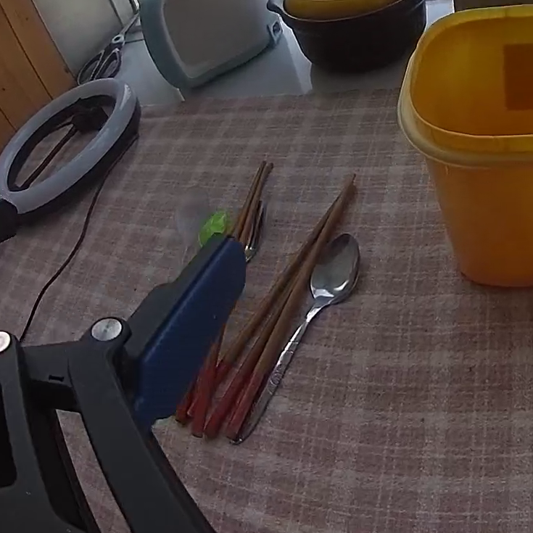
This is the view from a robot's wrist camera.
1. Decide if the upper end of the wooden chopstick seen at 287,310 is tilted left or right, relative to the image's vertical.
Right.
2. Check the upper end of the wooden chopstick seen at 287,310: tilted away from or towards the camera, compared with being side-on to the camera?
Away.
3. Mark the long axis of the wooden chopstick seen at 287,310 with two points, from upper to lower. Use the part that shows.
354,175 and 223,443
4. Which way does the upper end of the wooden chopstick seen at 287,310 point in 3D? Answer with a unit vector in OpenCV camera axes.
(0.47, -0.84, 0.28)
